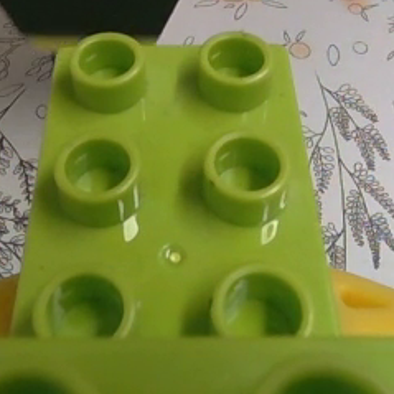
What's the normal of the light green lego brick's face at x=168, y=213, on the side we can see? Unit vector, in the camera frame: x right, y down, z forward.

(0.04, -0.49, -0.87)

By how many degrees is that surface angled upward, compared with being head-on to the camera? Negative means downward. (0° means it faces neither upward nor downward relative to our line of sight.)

28

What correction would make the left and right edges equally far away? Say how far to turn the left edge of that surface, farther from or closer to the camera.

Turn it farther from the camera by 1°

